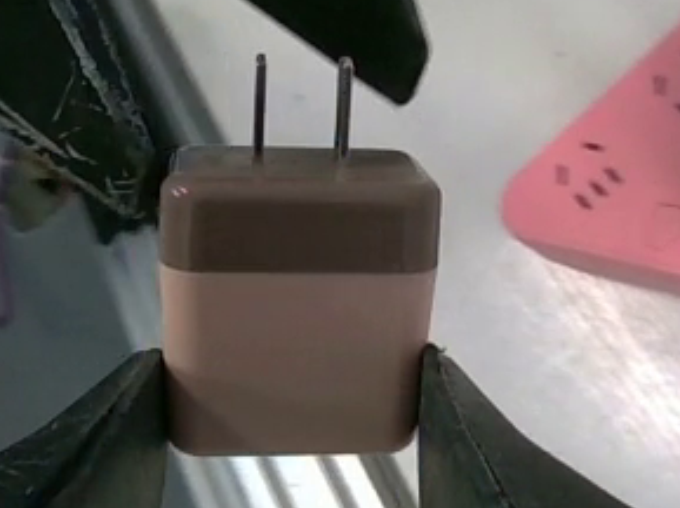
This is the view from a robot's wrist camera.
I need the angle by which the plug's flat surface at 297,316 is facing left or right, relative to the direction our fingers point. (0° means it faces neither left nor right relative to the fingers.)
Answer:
right by 5 degrees
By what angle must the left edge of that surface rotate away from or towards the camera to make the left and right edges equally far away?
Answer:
turn it away from the camera by 2 degrees
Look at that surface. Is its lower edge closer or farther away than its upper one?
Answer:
farther away
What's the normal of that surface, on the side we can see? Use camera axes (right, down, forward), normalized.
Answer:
[0.08, 0.29, -0.95]
